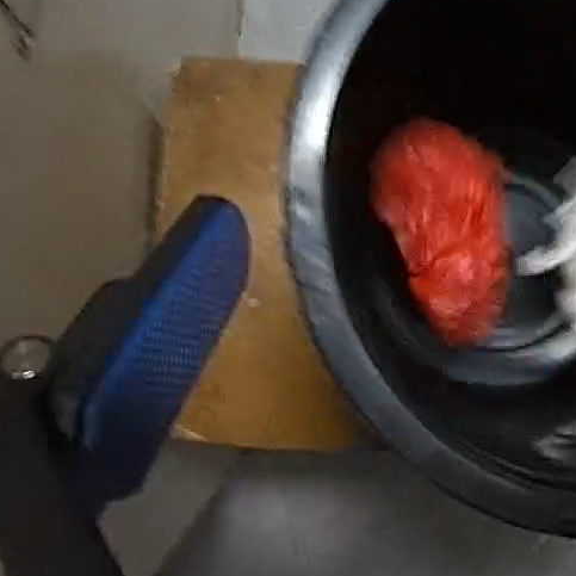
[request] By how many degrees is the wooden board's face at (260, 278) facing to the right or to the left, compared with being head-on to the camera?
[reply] 6 degrees to the left
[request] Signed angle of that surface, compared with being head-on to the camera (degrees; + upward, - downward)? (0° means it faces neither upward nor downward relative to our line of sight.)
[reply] 2
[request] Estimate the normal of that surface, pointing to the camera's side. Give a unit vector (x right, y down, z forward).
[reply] x=-0.08, y=-0.03, z=-1.00
